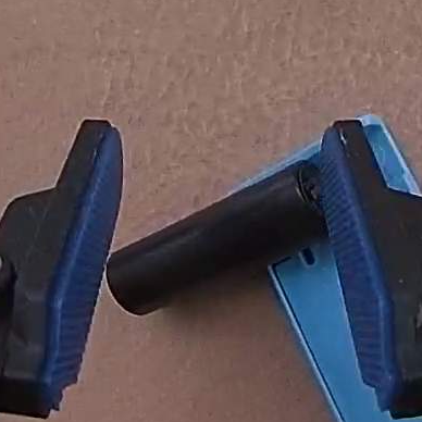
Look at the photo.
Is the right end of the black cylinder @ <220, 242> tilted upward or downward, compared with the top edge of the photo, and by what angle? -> 26 degrees up
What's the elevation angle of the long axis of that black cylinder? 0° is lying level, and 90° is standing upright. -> 2 degrees
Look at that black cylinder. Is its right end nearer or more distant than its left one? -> nearer
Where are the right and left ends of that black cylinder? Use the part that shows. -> <326, 187> and <111, 291>
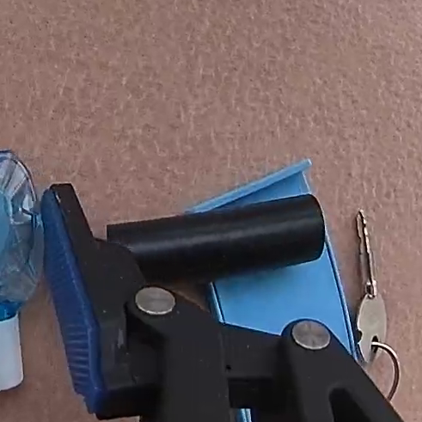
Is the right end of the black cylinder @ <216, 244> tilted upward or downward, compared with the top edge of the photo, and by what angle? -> 7 degrees up
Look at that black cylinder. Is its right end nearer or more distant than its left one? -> more distant
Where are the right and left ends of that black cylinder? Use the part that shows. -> <324, 228> and <107, 253>
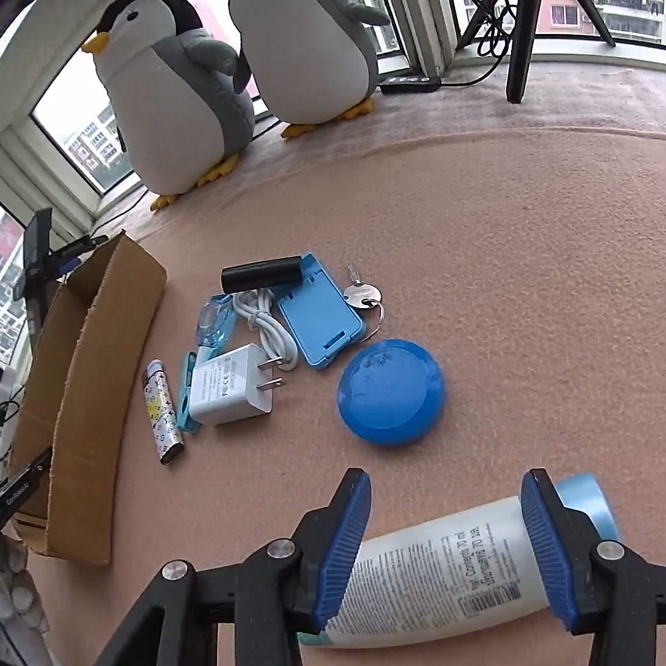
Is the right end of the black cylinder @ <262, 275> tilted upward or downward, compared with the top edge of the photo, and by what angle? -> 9 degrees up
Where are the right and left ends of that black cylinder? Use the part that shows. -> <303, 269> and <220, 282>
